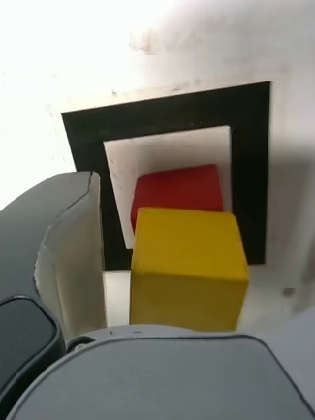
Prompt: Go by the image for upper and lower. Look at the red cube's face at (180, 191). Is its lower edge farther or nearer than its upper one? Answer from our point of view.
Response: nearer

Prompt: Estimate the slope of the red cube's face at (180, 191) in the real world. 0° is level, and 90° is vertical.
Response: 90°

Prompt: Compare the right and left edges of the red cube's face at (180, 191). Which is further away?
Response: left

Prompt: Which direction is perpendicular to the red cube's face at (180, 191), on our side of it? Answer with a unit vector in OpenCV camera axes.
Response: x=-0.16, y=-0.82, z=-0.54

